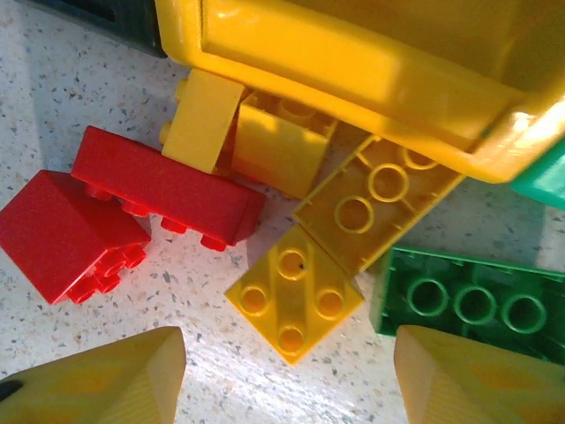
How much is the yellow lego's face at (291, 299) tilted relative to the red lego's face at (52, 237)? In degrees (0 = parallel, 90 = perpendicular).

3°

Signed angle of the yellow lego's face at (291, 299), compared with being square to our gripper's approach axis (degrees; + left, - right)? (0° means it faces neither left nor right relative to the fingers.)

4

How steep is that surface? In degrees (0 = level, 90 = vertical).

4°

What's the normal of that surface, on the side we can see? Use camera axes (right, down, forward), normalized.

(-0.07, -0.05, -1.00)

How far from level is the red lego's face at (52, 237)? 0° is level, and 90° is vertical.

1°

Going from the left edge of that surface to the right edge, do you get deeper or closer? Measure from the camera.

closer

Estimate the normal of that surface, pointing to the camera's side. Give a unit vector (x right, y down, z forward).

(-0.10, 0.00, -0.99)

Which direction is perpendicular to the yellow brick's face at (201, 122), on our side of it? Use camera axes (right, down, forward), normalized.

(-0.11, 0.03, -0.99)

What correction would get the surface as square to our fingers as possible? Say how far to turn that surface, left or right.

turn it 6° right

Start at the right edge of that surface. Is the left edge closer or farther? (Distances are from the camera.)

farther

